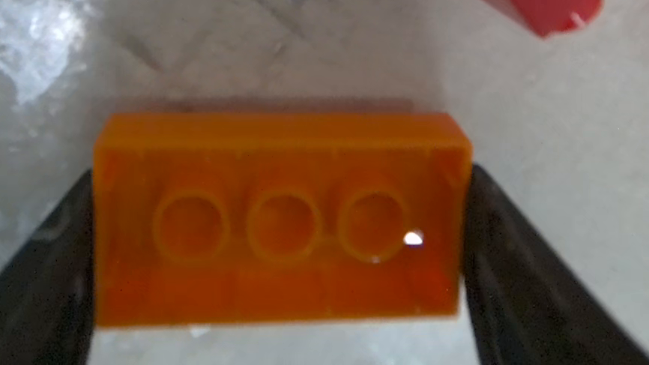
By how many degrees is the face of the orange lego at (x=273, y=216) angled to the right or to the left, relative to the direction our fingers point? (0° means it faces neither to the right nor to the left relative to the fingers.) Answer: 5° to the right
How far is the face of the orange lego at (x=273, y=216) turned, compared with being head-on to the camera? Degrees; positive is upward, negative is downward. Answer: -32
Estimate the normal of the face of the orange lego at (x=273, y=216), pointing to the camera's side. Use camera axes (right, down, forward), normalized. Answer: x=0.17, y=0.49, z=-0.86
